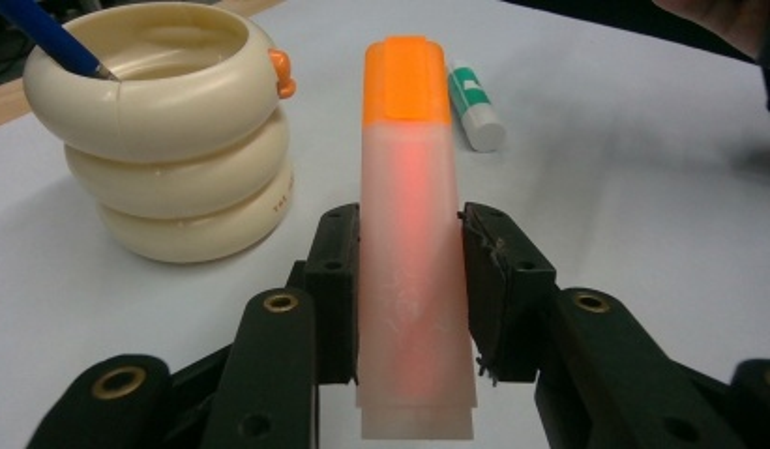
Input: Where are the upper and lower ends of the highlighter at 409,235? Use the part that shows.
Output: 404,35 and 414,439
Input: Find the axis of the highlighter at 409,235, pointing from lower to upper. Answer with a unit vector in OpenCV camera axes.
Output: [0.00, -0.95, 0.32]
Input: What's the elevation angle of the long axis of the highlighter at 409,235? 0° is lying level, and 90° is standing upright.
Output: 24°
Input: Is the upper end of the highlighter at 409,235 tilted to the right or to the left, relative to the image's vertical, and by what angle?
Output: left by 1°
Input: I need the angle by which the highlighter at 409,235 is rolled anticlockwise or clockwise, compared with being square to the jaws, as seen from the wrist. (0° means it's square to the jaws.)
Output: 0°
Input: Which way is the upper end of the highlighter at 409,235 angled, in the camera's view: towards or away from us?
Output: away
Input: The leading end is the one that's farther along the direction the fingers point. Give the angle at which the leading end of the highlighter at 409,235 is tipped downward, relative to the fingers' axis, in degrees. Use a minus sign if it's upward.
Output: -54
